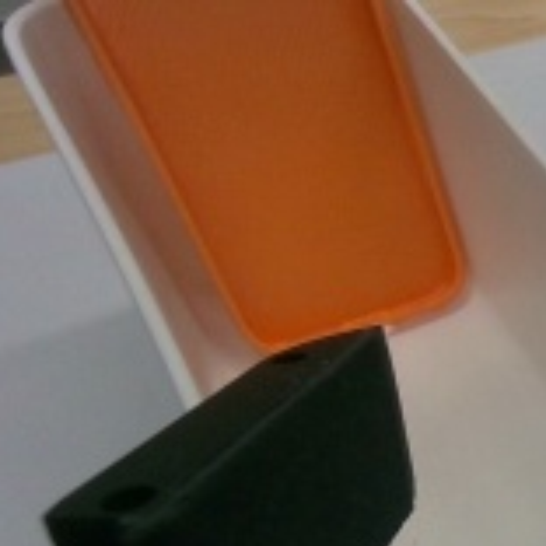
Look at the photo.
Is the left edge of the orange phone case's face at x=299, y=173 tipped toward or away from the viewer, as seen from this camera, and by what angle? 6° toward.
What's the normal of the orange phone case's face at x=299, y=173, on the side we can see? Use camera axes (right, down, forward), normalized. (0.07, 0.23, -0.97)
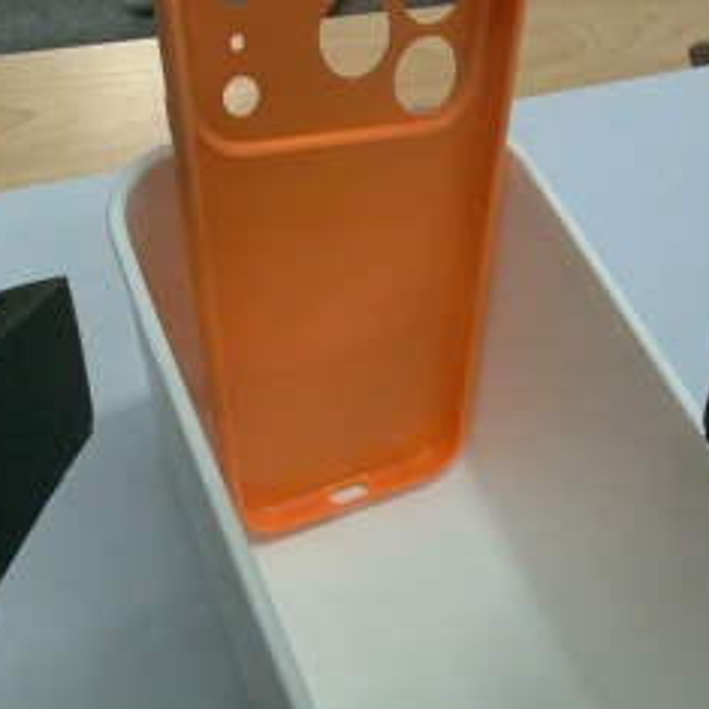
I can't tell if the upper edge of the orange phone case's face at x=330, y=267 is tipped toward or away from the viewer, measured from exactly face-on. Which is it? Toward.
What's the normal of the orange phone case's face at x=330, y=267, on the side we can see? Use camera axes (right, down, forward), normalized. (0.39, 0.51, -0.76)
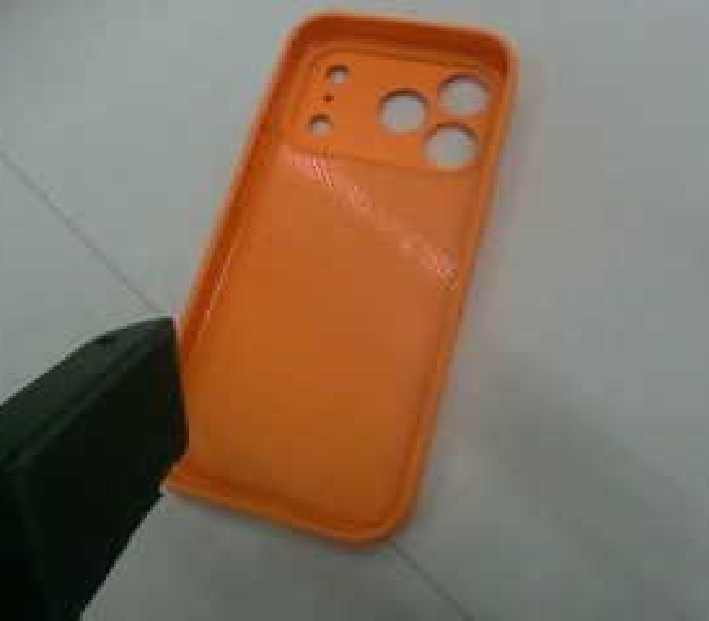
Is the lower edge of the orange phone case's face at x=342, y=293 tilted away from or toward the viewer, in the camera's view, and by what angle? 20° toward.
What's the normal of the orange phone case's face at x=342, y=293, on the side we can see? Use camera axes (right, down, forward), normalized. (-0.18, -0.30, -0.94)
